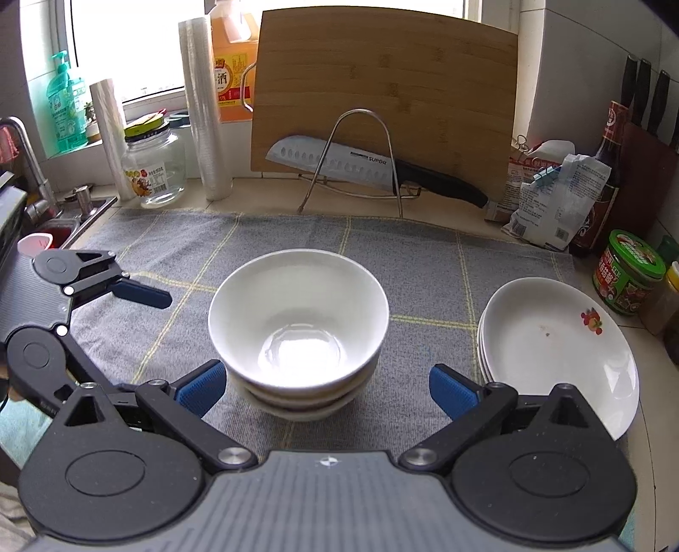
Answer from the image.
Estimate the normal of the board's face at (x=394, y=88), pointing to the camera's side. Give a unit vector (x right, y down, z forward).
x=-0.16, y=0.39, z=-0.91
